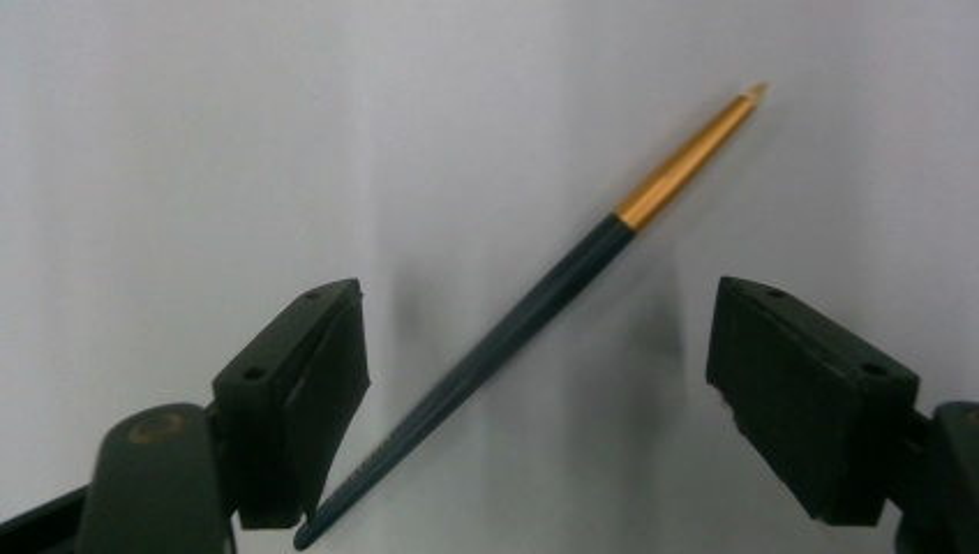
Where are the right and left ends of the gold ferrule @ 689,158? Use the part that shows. 763,84 and 624,222
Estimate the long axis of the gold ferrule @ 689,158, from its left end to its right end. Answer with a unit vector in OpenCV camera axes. [0.71, -0.71, -0.02]
